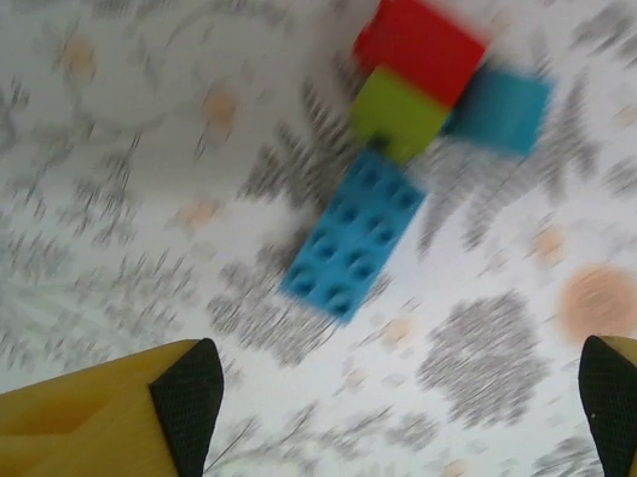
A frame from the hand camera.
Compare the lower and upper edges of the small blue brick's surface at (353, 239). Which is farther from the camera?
lower
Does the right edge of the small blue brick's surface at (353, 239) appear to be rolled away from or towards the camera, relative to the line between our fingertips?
away
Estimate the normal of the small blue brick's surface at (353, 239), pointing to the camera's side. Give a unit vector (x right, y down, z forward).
x=-0.01, y=0.16, z=-0.99
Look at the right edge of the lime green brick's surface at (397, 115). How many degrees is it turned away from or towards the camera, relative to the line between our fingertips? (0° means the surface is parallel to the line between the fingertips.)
8° away
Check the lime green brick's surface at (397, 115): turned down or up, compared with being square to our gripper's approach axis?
up
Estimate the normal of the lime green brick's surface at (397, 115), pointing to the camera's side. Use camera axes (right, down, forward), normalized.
x=-0.02, y=0.17, z=-0.99
